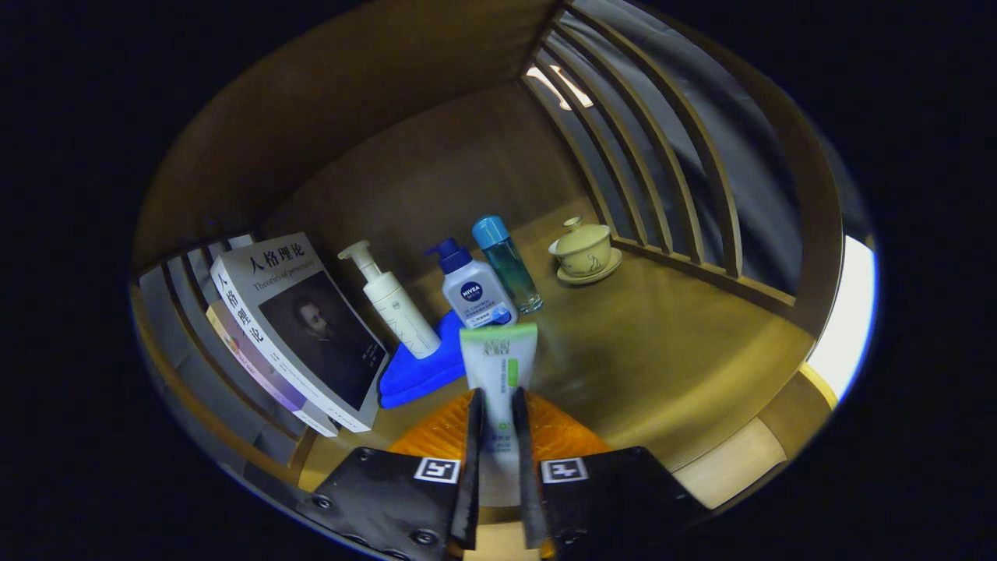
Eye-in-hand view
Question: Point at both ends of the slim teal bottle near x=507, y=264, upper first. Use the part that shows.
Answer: x=482, y=217 and x=532, y=311

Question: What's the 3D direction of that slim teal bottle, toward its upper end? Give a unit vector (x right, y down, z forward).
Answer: x=-0.42, y=-0.85, z=-0.32

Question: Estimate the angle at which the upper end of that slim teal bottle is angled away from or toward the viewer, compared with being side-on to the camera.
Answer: 17 deg toward the viewer

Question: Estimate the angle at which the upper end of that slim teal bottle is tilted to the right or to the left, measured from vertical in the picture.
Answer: 28 deg to the left

